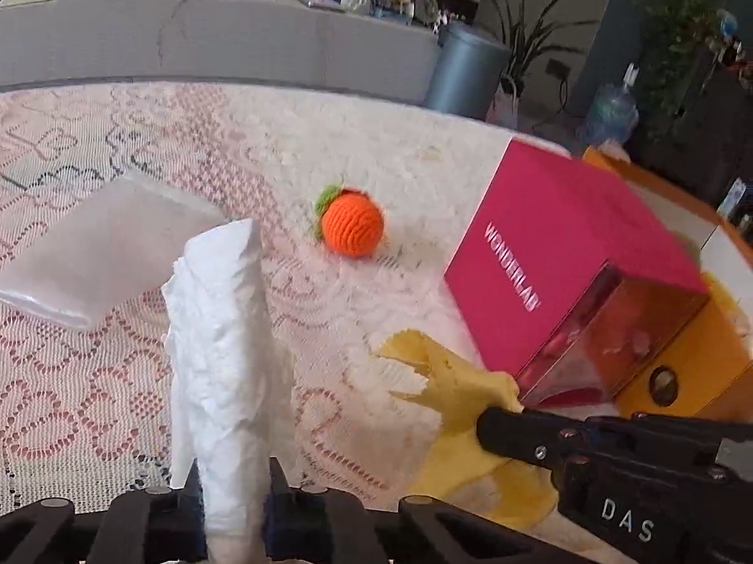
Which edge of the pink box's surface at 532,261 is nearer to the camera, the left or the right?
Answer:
The right edge.
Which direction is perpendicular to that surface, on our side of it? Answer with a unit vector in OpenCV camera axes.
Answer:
[-0.91, -0.05, -0.41]
